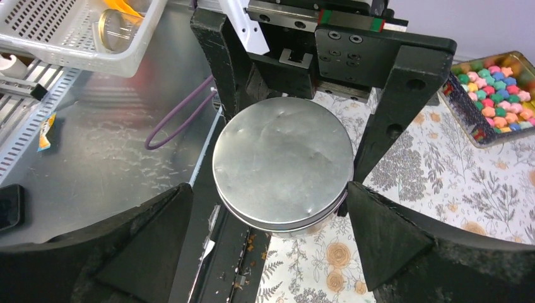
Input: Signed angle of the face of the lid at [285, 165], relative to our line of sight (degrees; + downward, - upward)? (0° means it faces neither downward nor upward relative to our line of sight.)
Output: -24
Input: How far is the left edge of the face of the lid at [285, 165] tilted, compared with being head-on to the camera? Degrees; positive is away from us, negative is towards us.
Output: 5
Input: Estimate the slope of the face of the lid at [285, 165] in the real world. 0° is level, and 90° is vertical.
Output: 7°
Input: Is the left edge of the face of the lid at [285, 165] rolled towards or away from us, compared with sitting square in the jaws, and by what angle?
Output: 6° away
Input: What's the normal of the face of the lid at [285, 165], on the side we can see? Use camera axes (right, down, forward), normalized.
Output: x=-0.13, y=-0.46, z=-0.88
